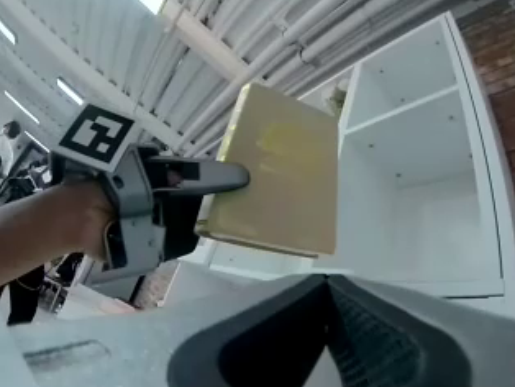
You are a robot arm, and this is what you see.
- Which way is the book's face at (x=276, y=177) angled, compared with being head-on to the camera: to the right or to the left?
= right
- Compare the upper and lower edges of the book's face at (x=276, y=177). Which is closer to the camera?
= lower
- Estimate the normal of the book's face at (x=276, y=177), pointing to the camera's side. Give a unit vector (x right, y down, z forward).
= x=0.33, y=-0.25, z=-0.91
